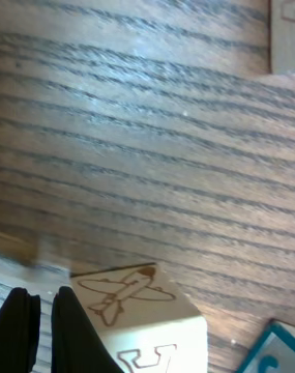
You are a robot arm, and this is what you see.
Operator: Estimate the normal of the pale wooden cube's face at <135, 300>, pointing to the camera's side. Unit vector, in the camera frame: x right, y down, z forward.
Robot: [0.04, -0.94, -0.33]
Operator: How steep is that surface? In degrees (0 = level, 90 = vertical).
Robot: 86°
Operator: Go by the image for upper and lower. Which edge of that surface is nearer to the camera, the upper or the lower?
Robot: lower
